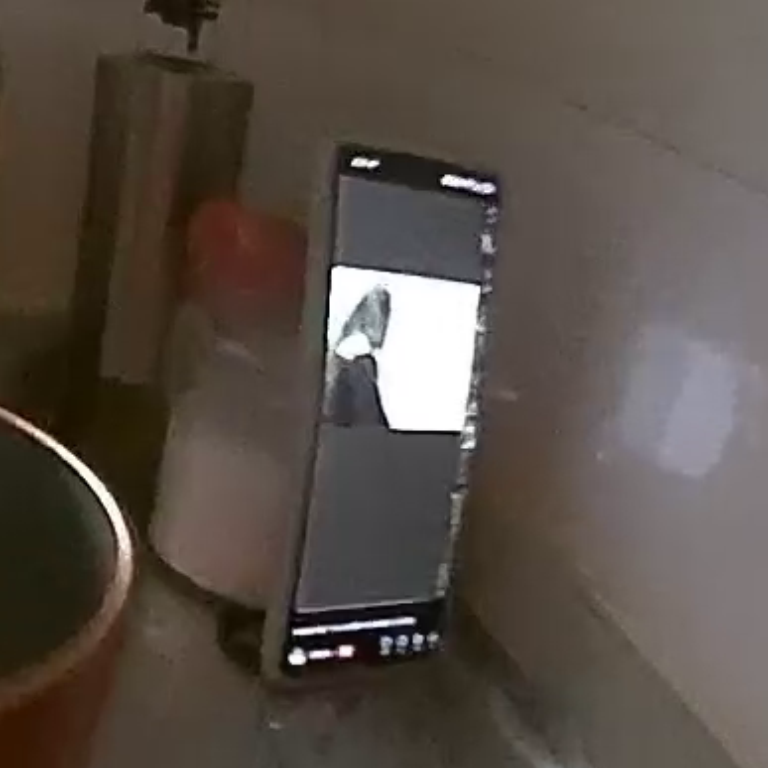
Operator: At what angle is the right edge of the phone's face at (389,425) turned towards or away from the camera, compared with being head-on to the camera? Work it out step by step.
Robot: Normal (right, down, forward): (0.66, 0.21, -0.72)
Result: 43° away from the camera
